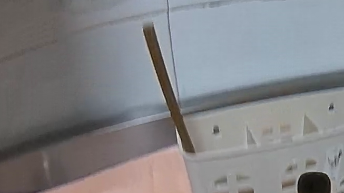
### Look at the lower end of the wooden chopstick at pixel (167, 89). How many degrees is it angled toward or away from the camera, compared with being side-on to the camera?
29° away

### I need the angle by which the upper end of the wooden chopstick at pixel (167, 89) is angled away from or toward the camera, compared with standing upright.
4° toward

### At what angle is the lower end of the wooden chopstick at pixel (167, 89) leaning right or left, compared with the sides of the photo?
19° right

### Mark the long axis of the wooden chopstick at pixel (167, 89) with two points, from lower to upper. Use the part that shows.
(191, 153) and (146, 23)

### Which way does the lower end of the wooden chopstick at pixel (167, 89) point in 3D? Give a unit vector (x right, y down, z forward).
x=0.31, y=0.82, z=0.49

